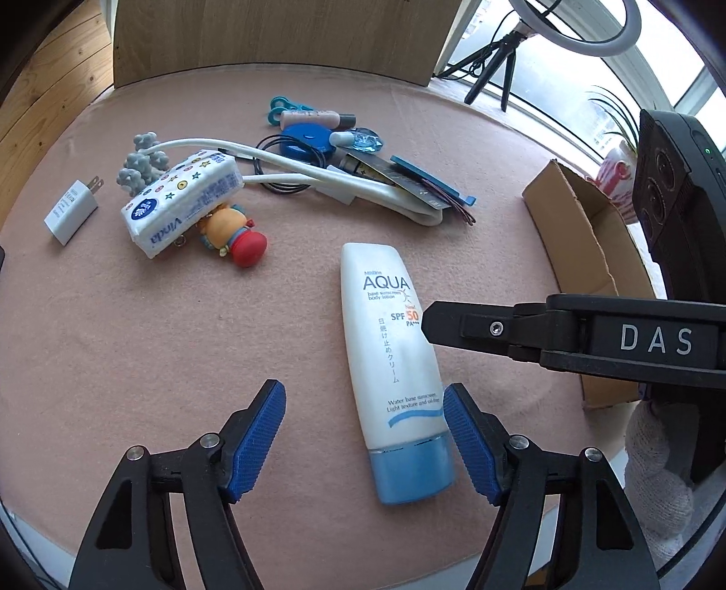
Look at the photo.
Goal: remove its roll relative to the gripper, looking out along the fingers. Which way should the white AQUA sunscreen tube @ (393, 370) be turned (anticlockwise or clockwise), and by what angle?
turn it clockwise by 14°
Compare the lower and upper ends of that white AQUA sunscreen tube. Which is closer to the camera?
the lower end
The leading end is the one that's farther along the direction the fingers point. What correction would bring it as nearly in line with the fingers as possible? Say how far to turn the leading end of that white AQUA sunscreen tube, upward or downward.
turn it downward by 50°
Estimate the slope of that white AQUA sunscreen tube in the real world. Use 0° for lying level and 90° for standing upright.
5°
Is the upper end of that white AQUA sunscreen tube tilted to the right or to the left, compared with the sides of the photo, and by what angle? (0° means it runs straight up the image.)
to the left by 13°
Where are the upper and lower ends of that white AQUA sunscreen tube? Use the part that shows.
(362, 239) and (422, 500)
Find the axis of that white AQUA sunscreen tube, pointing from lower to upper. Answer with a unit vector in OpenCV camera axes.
x=-0.19, y=-0.87, z=0.45
